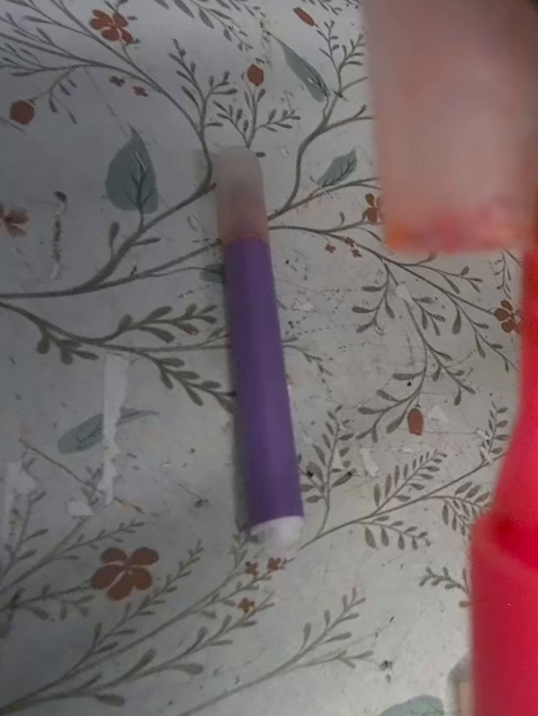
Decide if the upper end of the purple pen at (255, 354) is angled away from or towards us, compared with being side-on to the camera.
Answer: away
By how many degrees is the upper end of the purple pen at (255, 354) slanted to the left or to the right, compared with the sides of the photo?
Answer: left by 6°
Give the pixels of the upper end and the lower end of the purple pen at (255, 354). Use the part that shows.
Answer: (234, 147) and (275, 546)
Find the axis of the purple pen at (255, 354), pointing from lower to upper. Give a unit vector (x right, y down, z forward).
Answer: (-0.08, -0.91, 0.41)
